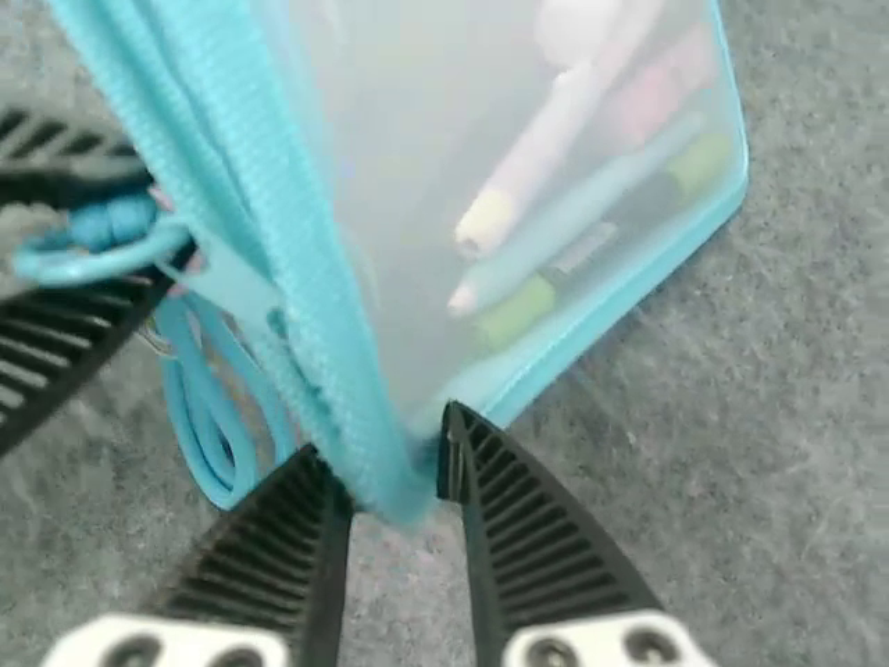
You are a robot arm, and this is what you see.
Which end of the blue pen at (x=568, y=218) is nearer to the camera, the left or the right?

Left

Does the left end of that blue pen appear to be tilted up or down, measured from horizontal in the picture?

Down

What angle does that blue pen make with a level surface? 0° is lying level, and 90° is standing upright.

20 degrees

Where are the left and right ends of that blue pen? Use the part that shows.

(x=449, y=311) and (x=704, y=113)

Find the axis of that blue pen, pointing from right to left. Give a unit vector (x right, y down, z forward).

x=-0.69, y=0.55, z=-0.48

